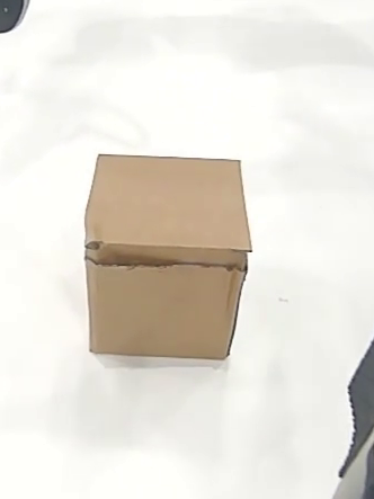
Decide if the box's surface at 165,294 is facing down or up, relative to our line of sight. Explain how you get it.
Normal (right, down, forward): (0.03, 0.67, -0.74)
Result: down
